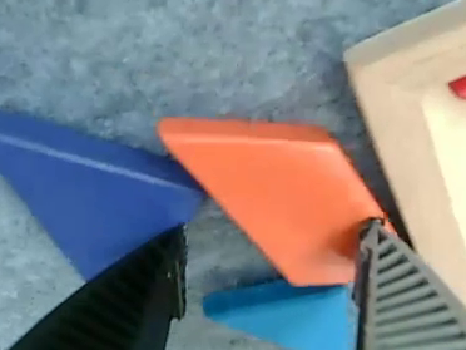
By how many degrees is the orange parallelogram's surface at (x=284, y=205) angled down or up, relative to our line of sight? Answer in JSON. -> {"direction": "down", "degrees": 47}
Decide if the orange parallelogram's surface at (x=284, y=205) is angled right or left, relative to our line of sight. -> Right.
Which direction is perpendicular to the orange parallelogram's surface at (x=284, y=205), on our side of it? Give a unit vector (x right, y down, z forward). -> [0.07, 0.69, -0.72]
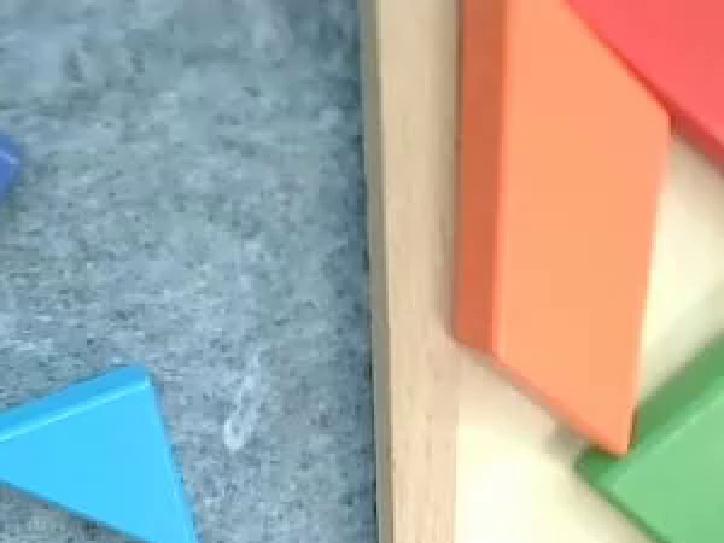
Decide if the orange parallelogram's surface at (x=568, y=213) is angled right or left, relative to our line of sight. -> Right.
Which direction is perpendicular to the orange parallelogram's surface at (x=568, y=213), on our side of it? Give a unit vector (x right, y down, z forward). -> [0.30, 0.34, -0.89]
